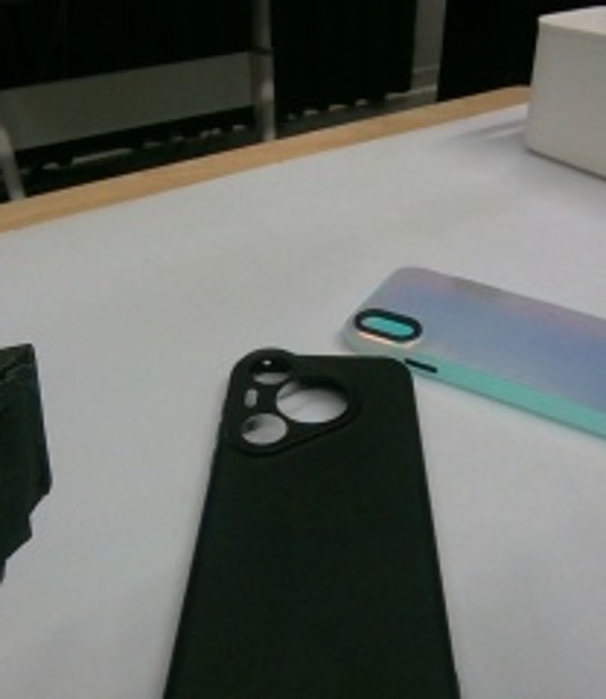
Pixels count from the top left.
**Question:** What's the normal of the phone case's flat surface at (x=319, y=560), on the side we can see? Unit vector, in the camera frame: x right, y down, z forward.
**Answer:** x=0.00, y=-0.80, z=-0.60

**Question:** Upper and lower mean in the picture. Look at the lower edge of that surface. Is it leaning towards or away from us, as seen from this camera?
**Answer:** Towards us

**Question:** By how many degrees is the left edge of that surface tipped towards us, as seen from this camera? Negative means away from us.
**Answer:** 1

